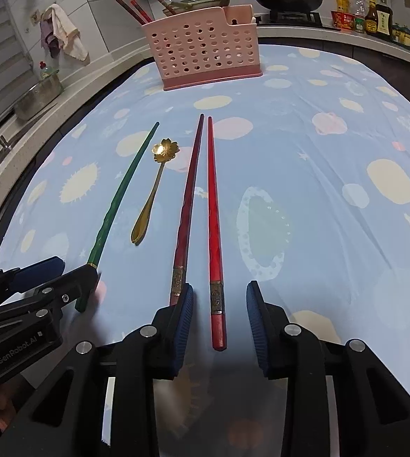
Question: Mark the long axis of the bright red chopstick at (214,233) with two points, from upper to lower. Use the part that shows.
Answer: (209,116) and (220,350)

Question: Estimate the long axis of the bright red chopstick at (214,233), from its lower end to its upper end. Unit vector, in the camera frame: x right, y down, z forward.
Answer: [-0.01, -0.82, 0.57]

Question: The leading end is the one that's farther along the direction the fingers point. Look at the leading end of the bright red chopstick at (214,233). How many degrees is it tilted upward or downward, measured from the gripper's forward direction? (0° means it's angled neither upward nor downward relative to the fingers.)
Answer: 43° upward

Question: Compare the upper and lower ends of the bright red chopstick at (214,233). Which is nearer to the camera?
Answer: the lower end

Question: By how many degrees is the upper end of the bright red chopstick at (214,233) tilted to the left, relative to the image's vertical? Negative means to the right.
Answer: 3

